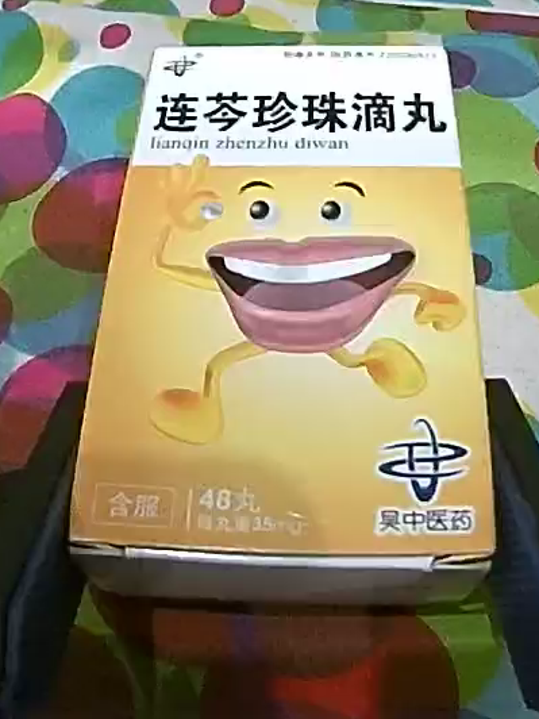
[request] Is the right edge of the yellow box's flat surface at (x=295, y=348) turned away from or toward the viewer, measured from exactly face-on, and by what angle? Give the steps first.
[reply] Normal (right, down, forward): x=-0.04, y=-0.44, z=-0.90
Result: Toward by 1°
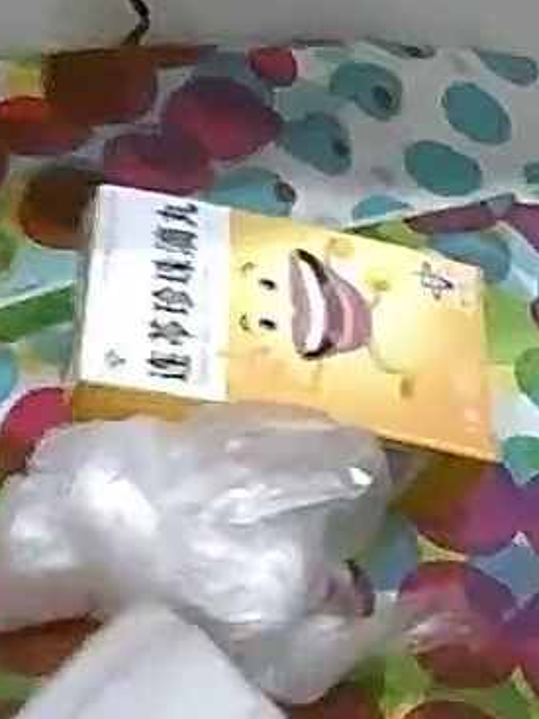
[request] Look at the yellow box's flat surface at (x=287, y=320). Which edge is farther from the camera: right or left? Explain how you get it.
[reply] Normal (right, down, forward): x=0.29, y=-0.53, z=-0.79
Result: Right
